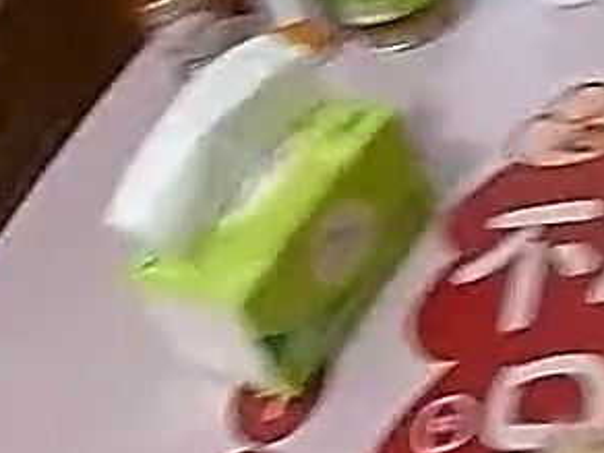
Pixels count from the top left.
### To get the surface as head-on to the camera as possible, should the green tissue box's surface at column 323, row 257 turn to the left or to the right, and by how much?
turn it to the left by 44°

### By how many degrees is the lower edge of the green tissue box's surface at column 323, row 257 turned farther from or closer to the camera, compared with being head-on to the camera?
farther from the camera by 10°

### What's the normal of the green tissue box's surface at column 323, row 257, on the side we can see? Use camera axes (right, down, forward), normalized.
(0.67, 0.12, -0.73)

